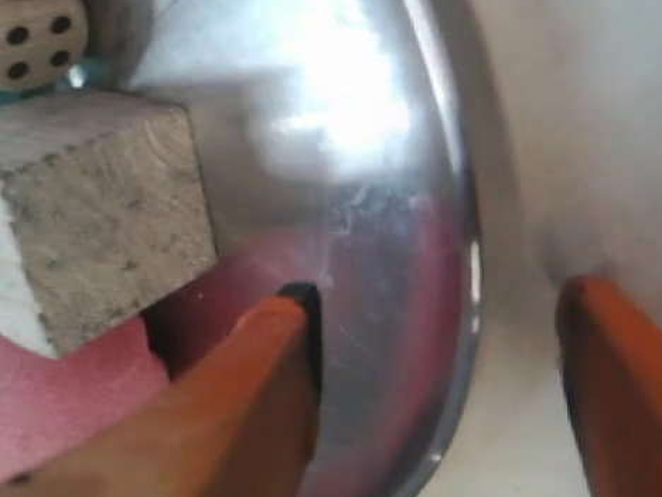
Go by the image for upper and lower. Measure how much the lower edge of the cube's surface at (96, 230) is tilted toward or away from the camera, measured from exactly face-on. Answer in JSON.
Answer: {"direction": "away", "degrees": 15}
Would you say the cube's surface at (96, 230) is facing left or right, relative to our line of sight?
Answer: Right.
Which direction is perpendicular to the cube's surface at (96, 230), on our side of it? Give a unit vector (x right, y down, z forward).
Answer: x=0.74, y=0.22, z=-0.63
